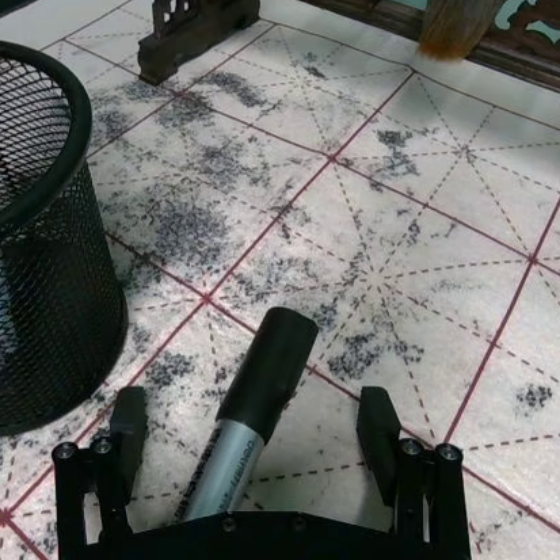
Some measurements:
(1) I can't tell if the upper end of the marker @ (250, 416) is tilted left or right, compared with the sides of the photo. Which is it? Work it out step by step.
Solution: Ends: upper (297, 314); lower (198, 531)
Result: Right.
